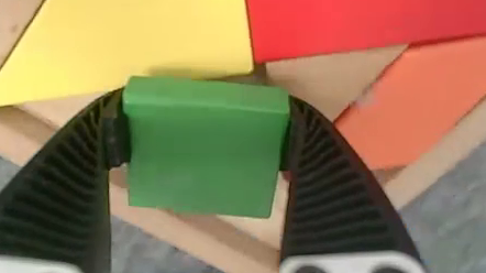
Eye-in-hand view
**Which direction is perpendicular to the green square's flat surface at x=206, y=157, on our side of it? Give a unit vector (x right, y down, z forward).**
x=0.01, y=0.65, z=-0.76

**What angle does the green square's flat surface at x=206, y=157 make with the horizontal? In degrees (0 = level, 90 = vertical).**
6 degrees

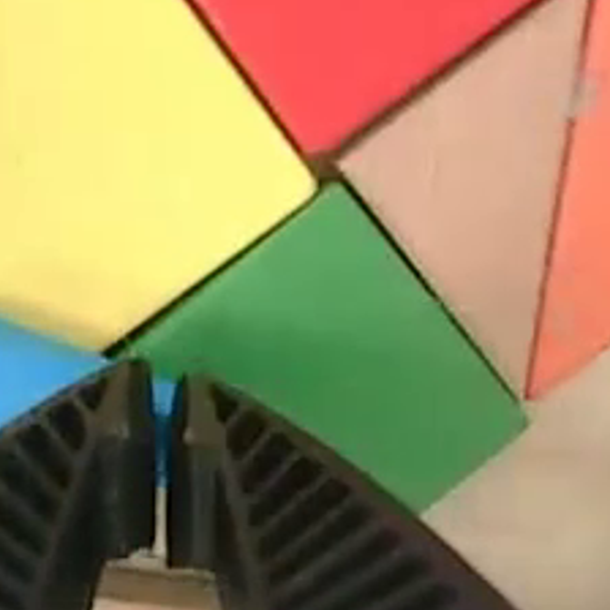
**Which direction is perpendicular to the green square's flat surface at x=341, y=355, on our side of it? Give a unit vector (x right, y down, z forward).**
x=0.11, y=0.20, z=-0.98

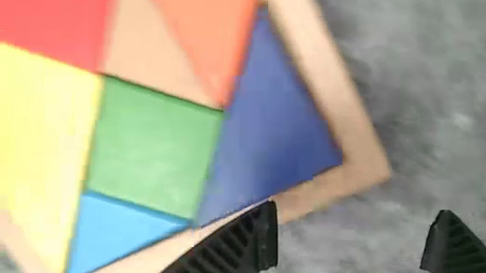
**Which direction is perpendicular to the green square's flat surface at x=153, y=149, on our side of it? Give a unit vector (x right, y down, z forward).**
x=-0.21, y=0.22, z=-0.95

